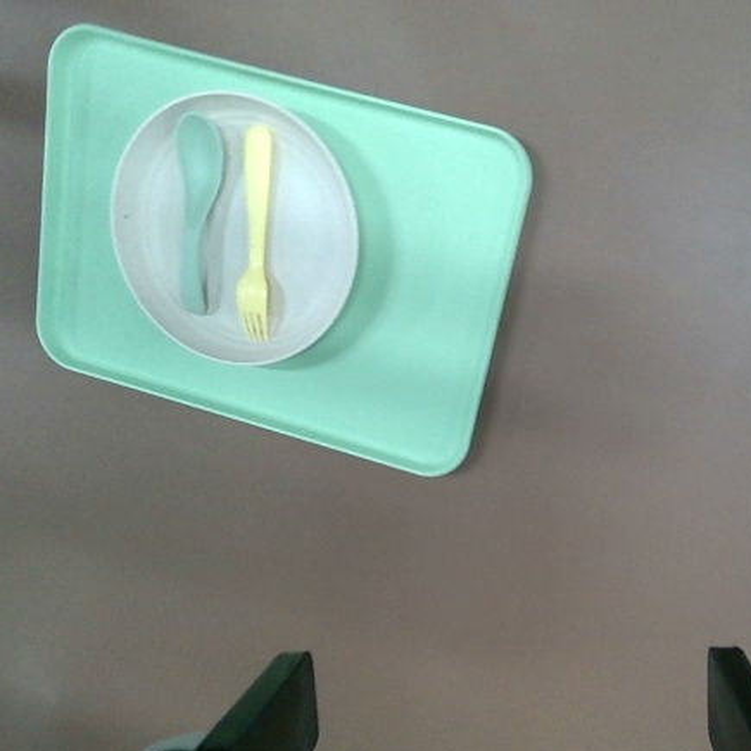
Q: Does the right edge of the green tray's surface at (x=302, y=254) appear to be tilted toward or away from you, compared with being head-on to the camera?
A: Toward me
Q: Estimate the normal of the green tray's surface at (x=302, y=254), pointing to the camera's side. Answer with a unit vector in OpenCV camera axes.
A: x=-0.40, y=0.18, z=-0.90
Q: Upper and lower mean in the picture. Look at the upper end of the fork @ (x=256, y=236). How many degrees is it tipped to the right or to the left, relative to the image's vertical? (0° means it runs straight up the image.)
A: 3 degrees to the right
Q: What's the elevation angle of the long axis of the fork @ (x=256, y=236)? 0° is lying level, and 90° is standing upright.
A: 1 degree
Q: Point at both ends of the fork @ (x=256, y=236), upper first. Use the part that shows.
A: (x=261, y=126) and (x=252, y=340)
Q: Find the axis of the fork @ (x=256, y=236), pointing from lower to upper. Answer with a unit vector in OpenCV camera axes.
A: x=0.09, y=-0.97, z=-0.22
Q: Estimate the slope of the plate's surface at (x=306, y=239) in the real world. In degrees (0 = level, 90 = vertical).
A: 4 degrees
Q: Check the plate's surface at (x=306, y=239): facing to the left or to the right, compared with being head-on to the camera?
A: To the left
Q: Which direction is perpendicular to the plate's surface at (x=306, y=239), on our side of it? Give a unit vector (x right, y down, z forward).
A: x=-0.34, y=0.19, z=-0.92
